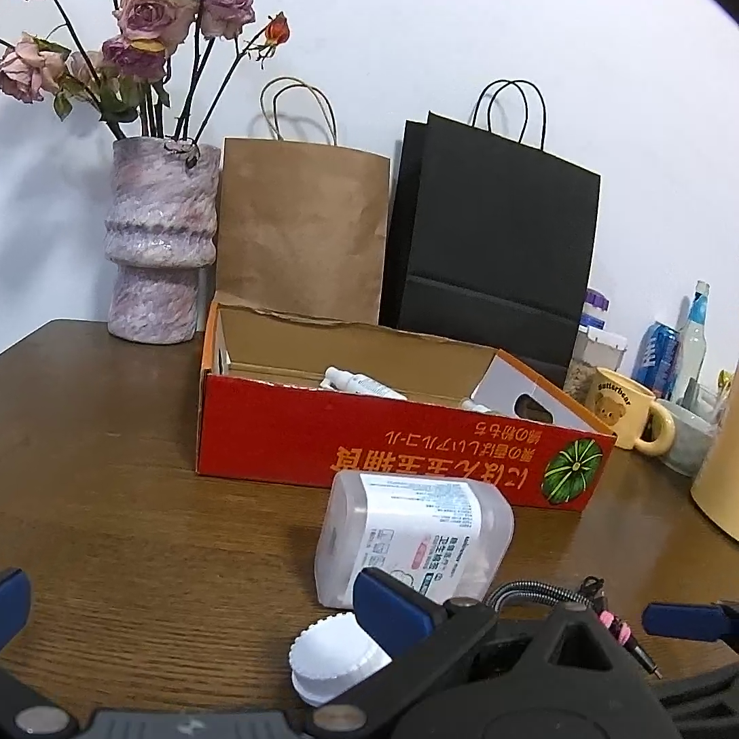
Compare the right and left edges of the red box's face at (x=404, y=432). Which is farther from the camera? The right edge.
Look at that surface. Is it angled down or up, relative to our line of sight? Down.
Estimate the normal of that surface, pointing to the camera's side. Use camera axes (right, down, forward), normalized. [0.24, 0.38, -0.89]
